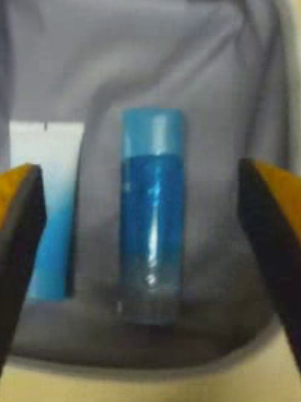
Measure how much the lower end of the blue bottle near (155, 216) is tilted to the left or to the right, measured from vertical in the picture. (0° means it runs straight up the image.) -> 1 degree right
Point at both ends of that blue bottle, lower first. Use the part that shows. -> (156, 322) and (152, 107)
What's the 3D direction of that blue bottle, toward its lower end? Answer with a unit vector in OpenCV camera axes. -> [0.02, 1.00, -0.02]
